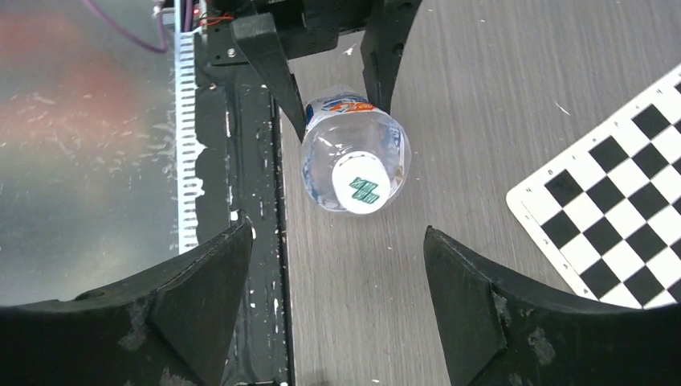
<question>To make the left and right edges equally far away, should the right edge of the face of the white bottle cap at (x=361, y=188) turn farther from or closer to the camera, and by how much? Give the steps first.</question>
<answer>Normal (right, down, forward): x=0.07, y=0.32, z=-0.94
Result: turn it 8° closer to the camera</answer>
